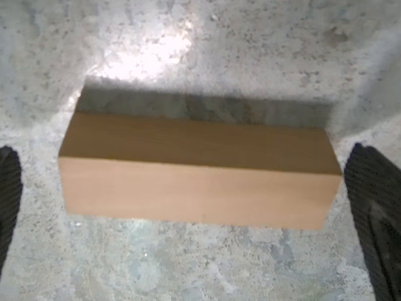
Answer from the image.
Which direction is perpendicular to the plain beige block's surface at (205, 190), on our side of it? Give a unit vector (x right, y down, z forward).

x=0.03, y=0.73, z=-0.68

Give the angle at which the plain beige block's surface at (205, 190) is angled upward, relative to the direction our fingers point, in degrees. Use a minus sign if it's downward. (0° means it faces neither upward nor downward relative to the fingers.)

2

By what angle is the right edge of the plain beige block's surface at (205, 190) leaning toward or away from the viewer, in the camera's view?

3 degrees away.

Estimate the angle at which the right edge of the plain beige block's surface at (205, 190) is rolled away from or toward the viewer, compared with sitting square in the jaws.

1 degree toward.

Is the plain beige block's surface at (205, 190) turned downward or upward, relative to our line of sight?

Down.

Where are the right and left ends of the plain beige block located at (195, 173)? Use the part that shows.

(342, 184) and (58, 162)

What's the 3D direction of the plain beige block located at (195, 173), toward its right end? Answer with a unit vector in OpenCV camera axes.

x=0.99, y=0.05, z=0.10

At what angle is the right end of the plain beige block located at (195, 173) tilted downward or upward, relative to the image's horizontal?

4 degrees down.

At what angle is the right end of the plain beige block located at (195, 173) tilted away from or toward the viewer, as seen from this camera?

6 degrees away.

